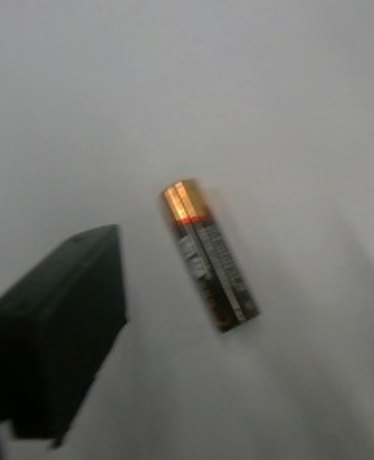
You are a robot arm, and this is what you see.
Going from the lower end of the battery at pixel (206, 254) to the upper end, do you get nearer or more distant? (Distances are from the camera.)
more distant
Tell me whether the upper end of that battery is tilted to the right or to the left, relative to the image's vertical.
left
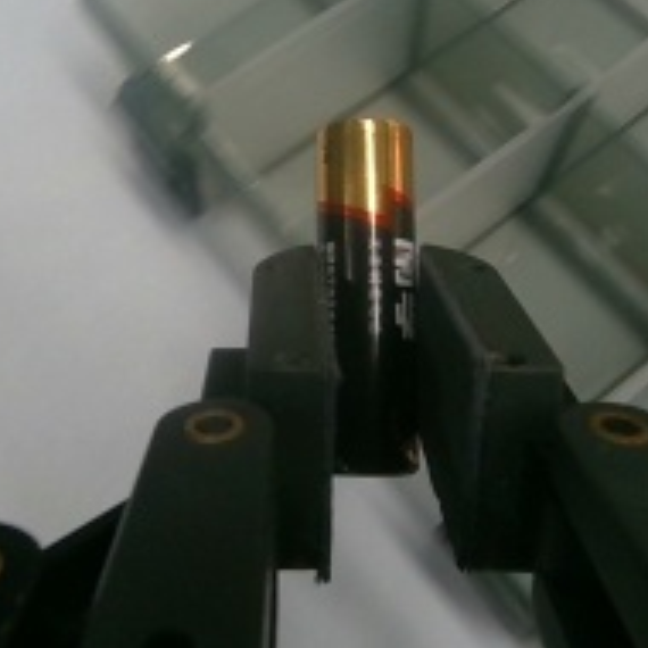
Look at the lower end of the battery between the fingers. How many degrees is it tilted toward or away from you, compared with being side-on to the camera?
toward by 7 degrees
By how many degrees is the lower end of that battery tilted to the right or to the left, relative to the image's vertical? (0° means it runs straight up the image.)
right by 2 degrees
